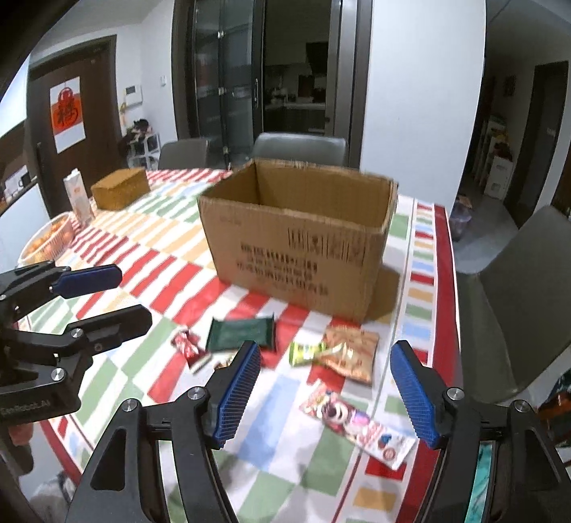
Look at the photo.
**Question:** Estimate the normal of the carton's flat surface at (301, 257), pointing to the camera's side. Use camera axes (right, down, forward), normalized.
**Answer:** (-0.45, 0.62, -0.64)

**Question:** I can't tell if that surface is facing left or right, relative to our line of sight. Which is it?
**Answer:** left

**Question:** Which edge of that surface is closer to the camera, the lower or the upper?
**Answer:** the upper edge

